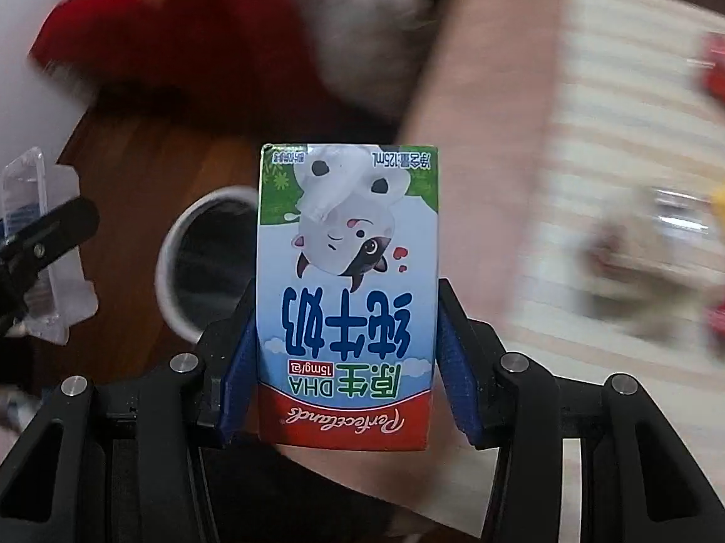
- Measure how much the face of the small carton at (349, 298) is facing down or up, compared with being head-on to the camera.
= Down by 7°.
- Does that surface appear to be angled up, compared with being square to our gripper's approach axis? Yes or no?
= Yes.
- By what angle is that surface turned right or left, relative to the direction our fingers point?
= Left by 1°.
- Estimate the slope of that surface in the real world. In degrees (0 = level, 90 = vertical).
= 25°.
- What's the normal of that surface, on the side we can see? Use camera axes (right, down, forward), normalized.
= x=0.03, y=0.05, z=-1.00
